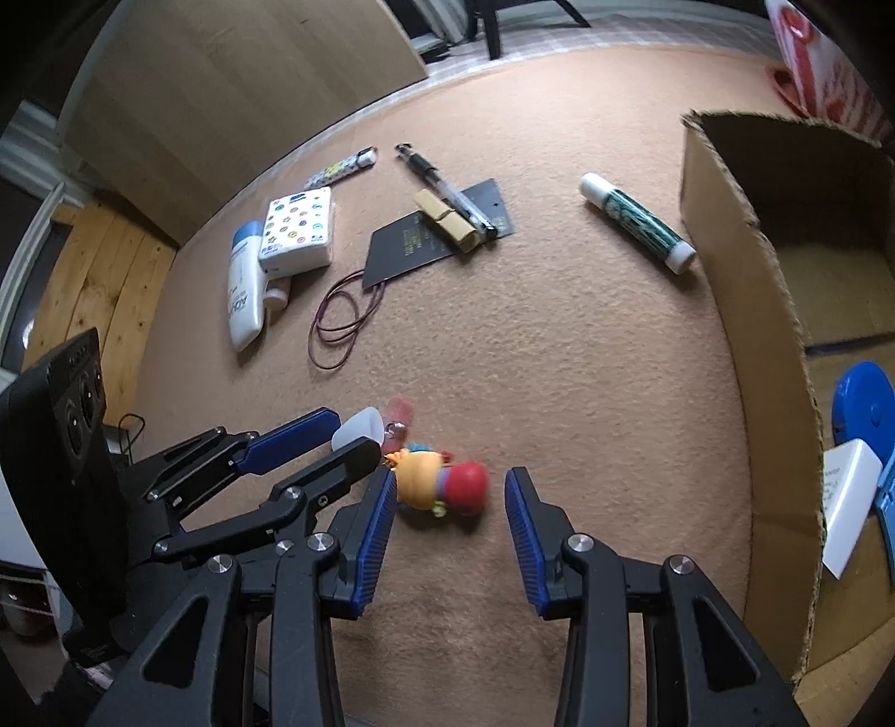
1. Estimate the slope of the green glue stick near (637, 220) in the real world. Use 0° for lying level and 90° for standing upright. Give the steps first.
Ends: left (581, 179); right (689, 266)
Axis, right to left (right, down, forward): [-0.47, -0.74, 0.48]
Up: [-0.42, -0.29, -0.86]
Result: 0°
